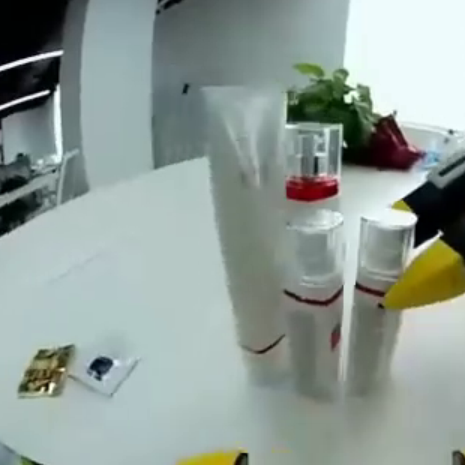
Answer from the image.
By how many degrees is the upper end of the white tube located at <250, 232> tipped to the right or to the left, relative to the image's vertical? to the left by 4 degrees
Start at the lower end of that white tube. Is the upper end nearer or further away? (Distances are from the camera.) nearer
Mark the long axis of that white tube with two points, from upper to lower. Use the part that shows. <246, 83> and <269, 381>
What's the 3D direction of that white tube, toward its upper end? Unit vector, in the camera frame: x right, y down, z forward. [-0.11, -0.95, -0.29]
